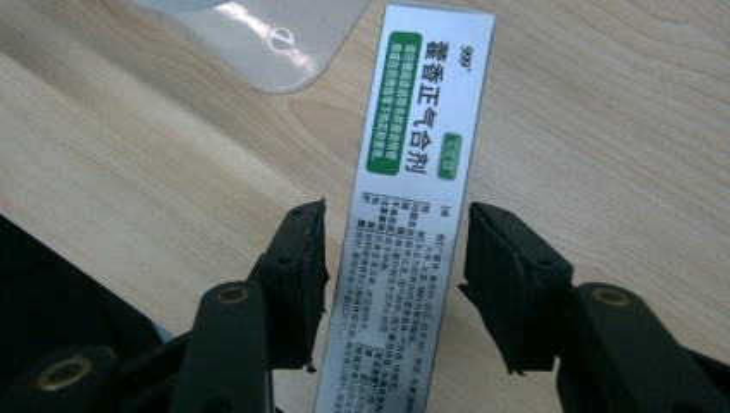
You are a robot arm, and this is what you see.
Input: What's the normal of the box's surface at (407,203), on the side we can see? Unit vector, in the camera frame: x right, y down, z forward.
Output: (-0.13, 0.03, -0.99)
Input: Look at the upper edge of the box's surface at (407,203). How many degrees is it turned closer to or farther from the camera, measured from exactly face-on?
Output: 1 degree closer
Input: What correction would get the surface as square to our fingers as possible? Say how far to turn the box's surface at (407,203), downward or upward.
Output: turn it 16 degrees down
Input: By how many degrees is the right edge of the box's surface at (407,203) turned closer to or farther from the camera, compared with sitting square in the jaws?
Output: 8 degrees closer
